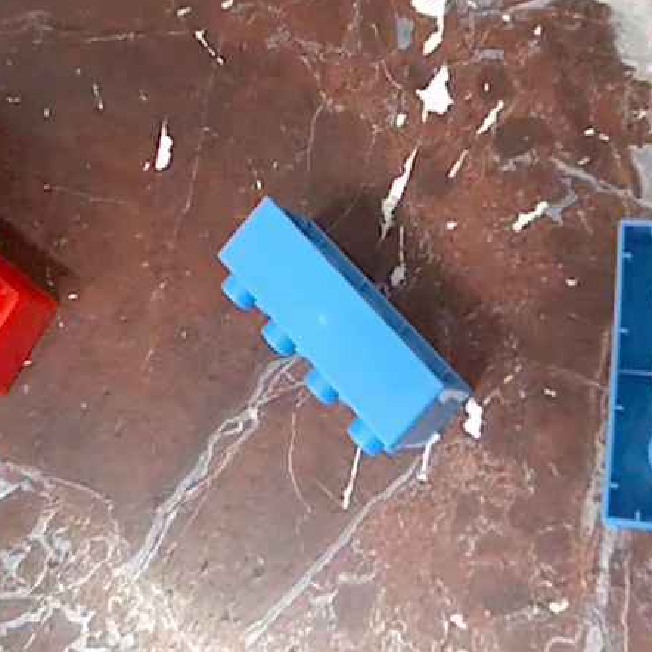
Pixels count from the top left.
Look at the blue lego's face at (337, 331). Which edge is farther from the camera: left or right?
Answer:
left
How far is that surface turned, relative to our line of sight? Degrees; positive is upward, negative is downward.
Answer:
5
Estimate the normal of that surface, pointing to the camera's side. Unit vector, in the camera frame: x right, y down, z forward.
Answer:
(-0.35, -0.08, -0.93)
